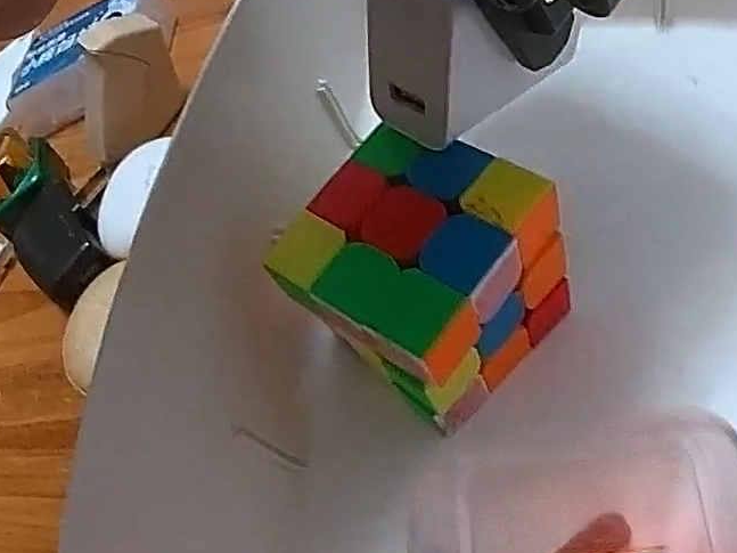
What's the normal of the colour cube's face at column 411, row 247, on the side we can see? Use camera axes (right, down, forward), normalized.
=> x=-0.31, y=-0.48, z=-0.82
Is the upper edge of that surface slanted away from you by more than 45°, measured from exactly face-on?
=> No.
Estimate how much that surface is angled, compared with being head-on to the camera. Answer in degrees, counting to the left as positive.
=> 17
